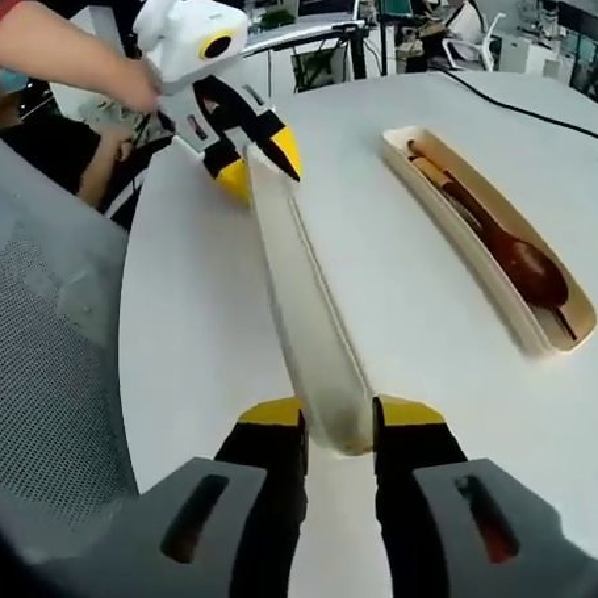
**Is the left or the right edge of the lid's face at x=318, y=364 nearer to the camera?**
The left edge

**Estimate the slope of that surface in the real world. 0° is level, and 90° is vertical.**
18 degrees

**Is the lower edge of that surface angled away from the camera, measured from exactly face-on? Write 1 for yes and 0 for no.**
0

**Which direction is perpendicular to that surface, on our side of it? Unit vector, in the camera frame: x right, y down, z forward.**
x=0.08, y=-0.56, z=-0.82

